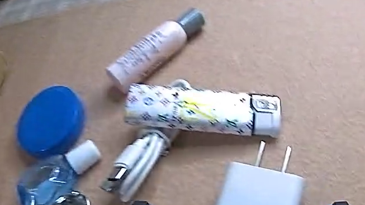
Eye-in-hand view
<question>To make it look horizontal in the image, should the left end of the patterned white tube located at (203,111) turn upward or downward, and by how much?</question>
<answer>Turn it down by 6 degrees.</answer>
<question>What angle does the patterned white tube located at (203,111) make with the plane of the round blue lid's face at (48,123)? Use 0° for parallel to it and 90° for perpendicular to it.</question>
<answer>8 degrees.</answer>
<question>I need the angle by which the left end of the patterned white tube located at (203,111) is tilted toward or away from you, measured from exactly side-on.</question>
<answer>Away by 6 degrees.</answer>
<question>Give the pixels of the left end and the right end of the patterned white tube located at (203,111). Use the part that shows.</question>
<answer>(125,103) and (281,119)</answer>
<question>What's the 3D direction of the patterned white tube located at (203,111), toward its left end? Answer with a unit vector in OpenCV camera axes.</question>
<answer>(-0.98, -0.10, 0.17)</answer>
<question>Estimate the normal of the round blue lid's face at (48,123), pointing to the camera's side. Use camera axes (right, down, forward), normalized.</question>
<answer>(-0.23, -0.53, -0.82)</answer>
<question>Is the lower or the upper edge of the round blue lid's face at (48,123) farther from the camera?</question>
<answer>Upper.</answer>
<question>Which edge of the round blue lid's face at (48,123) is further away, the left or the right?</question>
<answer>Left.</answer>
